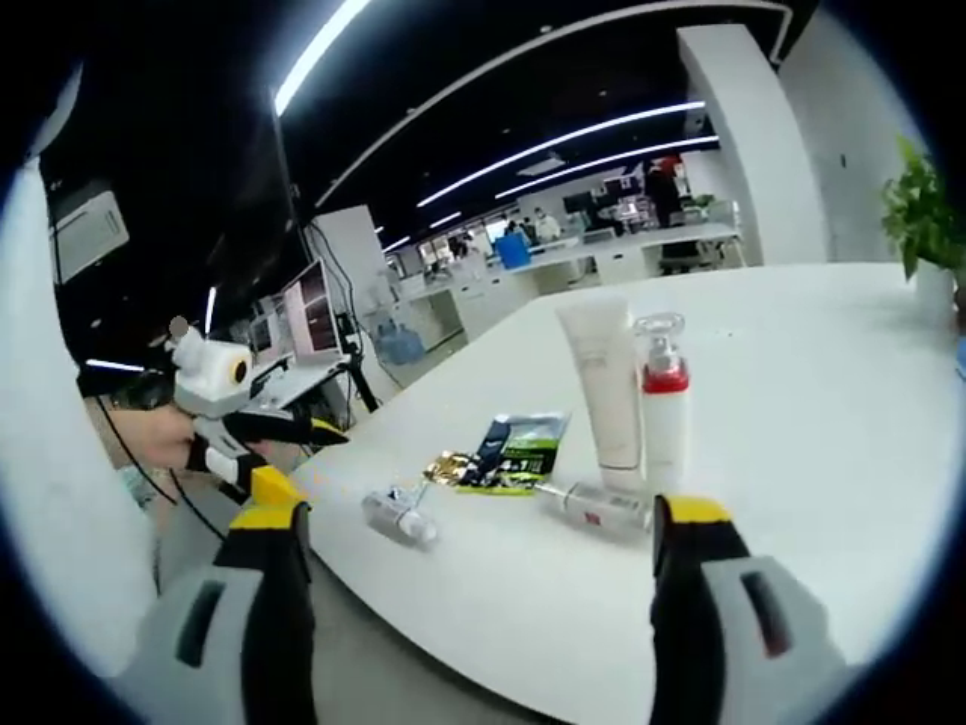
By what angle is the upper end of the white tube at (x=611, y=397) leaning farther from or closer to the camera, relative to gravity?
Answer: 4 degrees farther
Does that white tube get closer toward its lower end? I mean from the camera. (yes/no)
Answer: no
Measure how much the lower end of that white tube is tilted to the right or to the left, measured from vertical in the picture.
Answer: 9 degrees right
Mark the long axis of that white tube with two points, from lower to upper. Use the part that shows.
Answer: (x=623, y=495) and (x=590, y=300)
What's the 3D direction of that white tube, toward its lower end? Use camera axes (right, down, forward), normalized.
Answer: [0.31, 0.91, 0.26]
